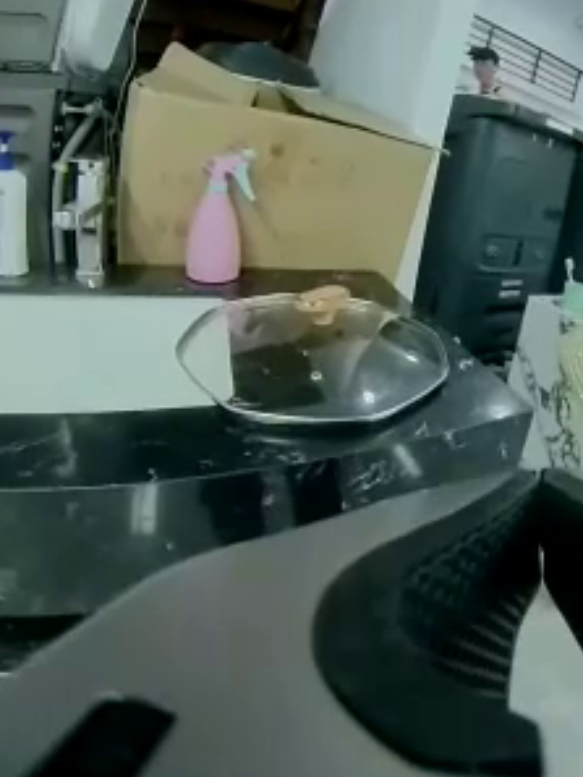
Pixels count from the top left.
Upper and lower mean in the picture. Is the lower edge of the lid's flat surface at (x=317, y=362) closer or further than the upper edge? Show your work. Normal (right, down, forward): x=-0.01, y=-0.84, z=-0.54
Result: closer
